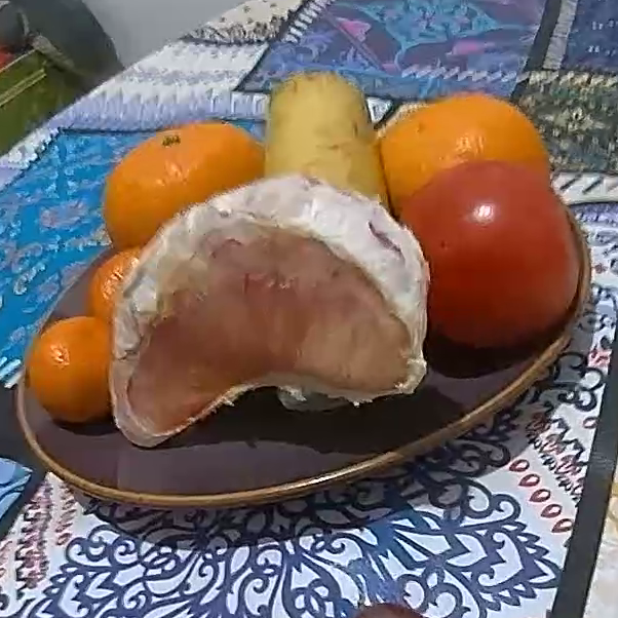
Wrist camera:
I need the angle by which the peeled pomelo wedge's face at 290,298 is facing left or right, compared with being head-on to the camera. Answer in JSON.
{"direction": "left", "degrees": 41}
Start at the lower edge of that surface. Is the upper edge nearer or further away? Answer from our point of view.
nearer
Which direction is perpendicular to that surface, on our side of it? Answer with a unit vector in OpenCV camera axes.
(-0.61, 0.30, -0.73)
